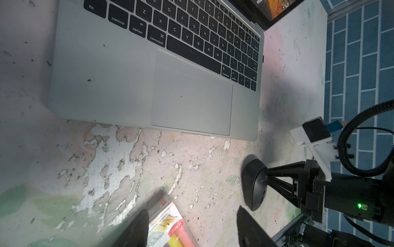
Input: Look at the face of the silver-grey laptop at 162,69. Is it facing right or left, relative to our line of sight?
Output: right
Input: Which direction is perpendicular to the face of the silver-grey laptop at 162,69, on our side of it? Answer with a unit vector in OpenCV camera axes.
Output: [0.60, -0.01, -0.80]
